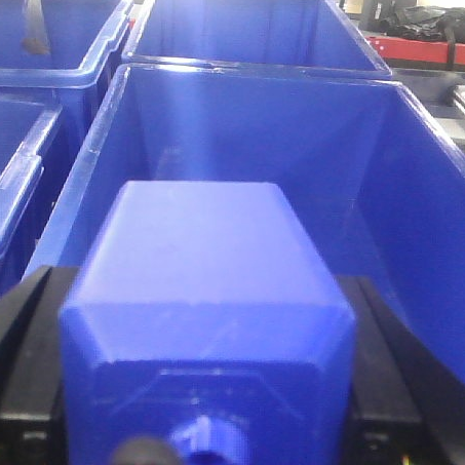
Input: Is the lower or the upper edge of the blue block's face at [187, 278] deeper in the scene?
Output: upper
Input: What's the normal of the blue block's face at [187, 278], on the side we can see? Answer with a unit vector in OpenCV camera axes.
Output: (0.02, -0.90, -0.44)
